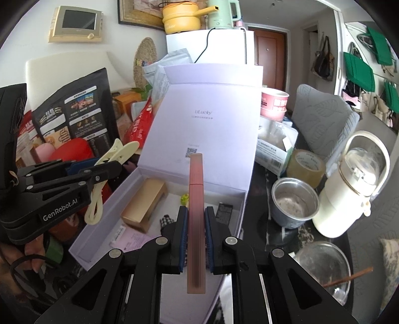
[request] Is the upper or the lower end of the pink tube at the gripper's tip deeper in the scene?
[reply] Upper
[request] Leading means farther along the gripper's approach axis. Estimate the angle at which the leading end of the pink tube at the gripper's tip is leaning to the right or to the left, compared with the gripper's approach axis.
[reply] Left by 1 deg
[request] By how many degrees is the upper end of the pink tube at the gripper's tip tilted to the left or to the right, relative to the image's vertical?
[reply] Left by 1 deg
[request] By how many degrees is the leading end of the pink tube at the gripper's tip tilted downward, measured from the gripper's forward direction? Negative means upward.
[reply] -34
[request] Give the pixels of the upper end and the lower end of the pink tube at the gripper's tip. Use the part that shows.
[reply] (195, 153) and (197, 294)
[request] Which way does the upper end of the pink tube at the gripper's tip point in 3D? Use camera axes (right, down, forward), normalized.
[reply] [-0.03, -0.72, 0.70]
